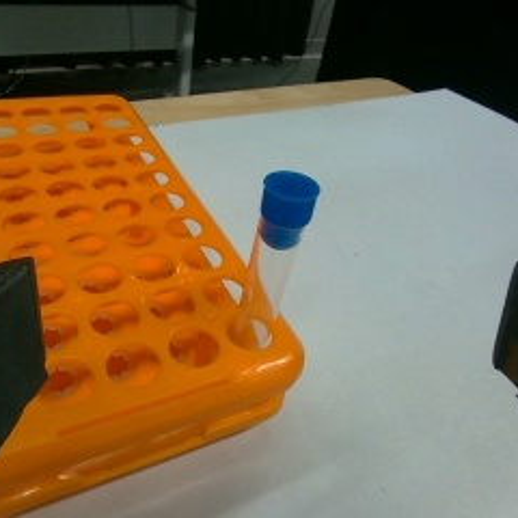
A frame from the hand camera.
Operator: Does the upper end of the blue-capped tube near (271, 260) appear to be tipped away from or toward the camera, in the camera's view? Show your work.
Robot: Ends: upper (295, 172); lower (248, 348)
Axis, lower to upper (right, down, forward): x=0.17, y=-0.71, z=-0.69
Result: Toward the camera.
